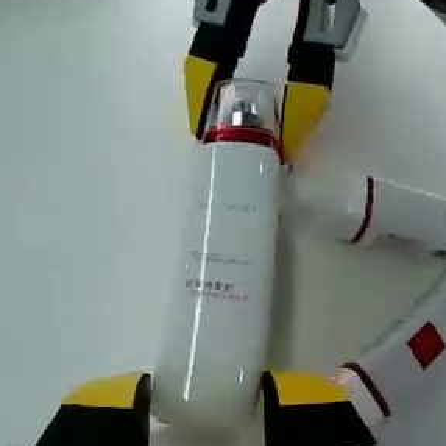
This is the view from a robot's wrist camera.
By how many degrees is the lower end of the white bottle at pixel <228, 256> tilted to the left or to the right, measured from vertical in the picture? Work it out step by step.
Ends: lower <201, 430>; upper <249, 81>
Result: To the left by 8°.

